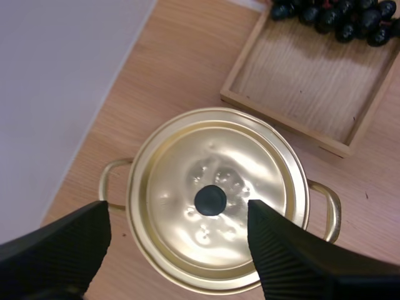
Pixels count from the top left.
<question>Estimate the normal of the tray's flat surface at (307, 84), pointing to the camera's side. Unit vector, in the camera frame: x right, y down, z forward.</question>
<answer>x=-0.19, y=-0.09, z=-0.98</answer>
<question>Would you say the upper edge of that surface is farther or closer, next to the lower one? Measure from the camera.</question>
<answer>Farther</answer>
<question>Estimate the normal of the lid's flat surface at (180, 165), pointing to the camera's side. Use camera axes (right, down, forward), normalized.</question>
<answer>x=-0.20, y=-0.08, z=-0.98</answer>
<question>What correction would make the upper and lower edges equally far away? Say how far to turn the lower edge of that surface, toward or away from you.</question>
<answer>Turn it 1 deg away from me</answer>
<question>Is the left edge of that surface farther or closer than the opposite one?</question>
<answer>Farther</answer>
